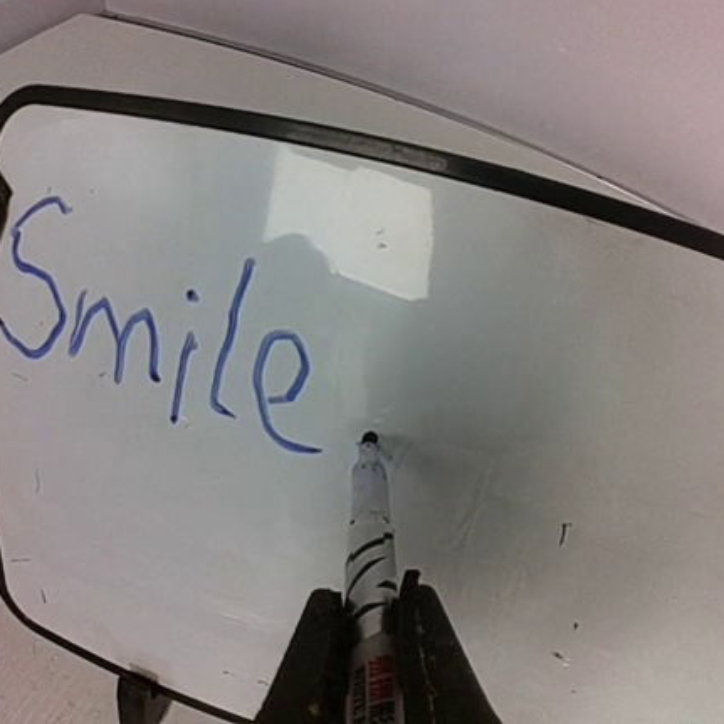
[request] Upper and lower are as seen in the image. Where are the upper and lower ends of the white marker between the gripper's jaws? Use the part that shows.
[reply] (369, 432) and (373, 723)
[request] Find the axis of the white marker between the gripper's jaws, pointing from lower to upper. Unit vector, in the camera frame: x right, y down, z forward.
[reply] [0.01, -0.26, 0.97]
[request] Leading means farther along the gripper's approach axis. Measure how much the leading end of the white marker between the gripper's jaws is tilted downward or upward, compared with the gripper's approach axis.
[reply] down by 15°
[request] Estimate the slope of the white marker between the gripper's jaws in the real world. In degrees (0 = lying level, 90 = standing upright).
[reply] 39°
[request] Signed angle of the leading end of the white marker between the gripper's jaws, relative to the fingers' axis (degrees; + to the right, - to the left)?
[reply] 0
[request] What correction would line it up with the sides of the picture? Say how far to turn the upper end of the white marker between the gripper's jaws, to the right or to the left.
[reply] turn it right by 1°
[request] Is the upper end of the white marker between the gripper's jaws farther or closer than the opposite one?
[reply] farther
